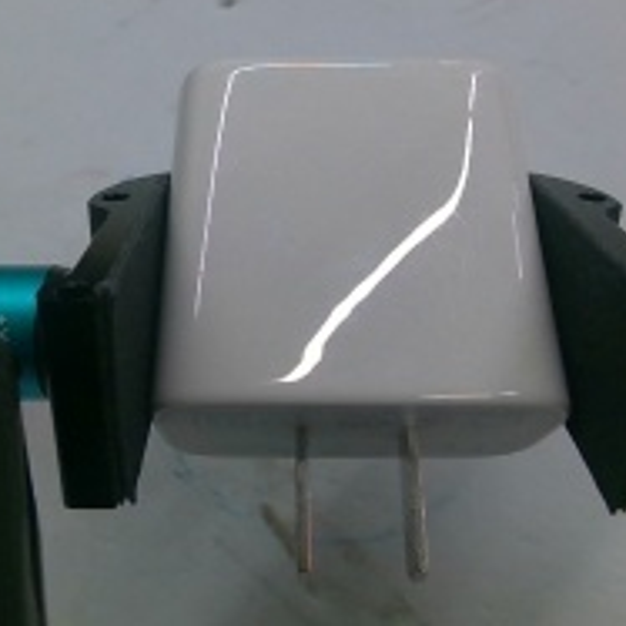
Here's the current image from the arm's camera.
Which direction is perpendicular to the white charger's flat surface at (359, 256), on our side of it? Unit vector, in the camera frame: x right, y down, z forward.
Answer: (0.01, -0.30, -0.95)
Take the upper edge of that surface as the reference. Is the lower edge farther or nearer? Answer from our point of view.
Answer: nearer
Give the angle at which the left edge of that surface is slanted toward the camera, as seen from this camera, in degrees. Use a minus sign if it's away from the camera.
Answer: 4
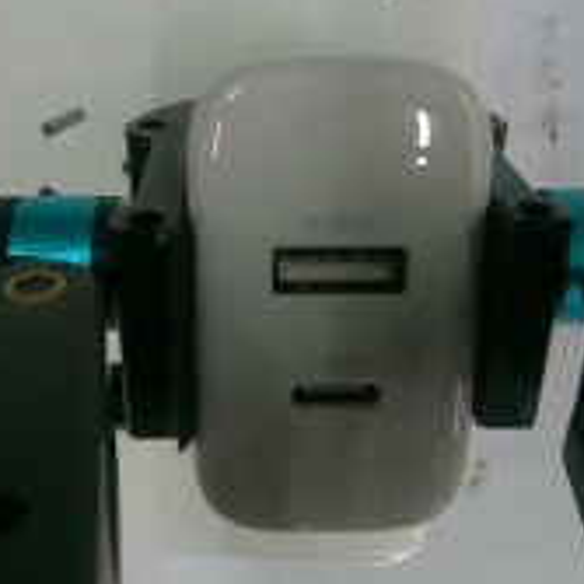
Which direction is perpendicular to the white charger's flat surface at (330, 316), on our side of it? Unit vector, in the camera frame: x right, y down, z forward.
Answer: (0.03, 0.30, -0.95)
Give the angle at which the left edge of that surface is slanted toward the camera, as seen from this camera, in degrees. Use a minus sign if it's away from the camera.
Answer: 5
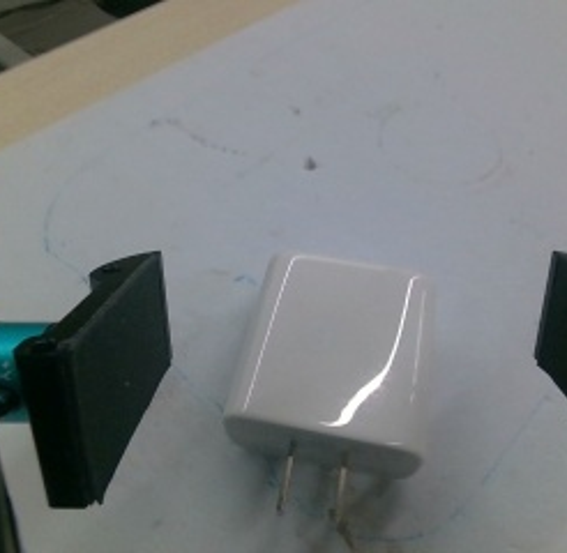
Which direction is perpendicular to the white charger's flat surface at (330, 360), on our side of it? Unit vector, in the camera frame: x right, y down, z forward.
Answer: (-0.02, -0.56, -0.83)
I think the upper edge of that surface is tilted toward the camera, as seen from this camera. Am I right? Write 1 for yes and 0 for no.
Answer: 0
